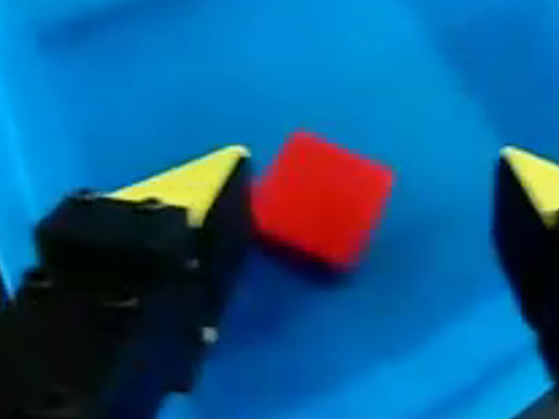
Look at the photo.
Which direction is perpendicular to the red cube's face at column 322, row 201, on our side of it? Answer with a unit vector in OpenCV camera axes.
x=0.07, y=-0.17, z=-0.98
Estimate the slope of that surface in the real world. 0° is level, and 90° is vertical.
0 deg
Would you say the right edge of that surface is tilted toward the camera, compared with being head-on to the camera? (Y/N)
N
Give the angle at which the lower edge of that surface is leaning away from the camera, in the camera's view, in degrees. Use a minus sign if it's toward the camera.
-11
